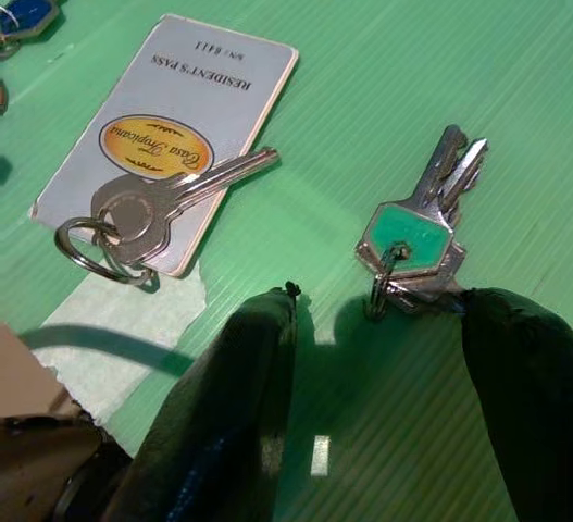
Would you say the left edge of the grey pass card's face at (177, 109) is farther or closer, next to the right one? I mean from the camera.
Farther.

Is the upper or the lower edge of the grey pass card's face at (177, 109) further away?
Upper.

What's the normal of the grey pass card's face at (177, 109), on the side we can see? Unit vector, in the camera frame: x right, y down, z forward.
x=-0.18, y=-0.33, z=-0.93

